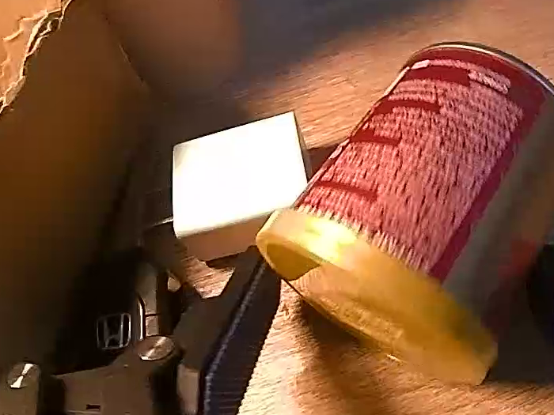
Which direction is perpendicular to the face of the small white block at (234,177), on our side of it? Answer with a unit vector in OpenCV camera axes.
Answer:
[-0.28, -0.47, -0.83]
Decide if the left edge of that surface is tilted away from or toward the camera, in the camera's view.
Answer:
away
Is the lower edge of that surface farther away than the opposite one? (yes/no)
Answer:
no
